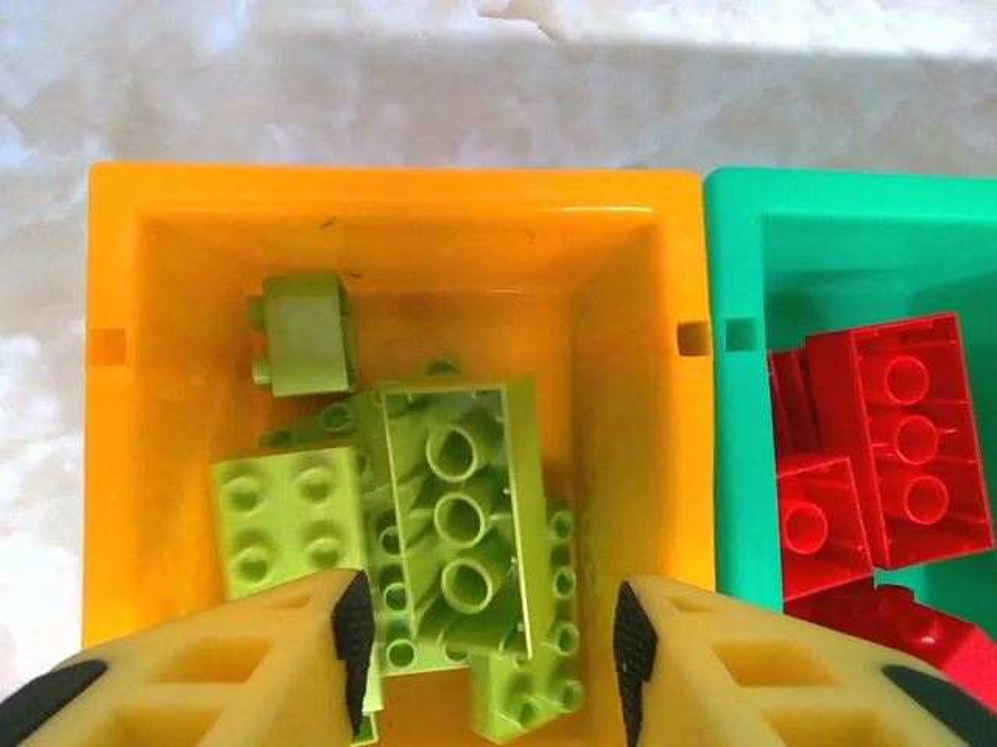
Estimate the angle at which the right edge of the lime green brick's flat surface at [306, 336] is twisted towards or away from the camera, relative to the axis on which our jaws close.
away from the camera by 7°
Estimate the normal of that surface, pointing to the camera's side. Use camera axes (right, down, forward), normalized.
x=0.14, y=-0.04, z=-0.99
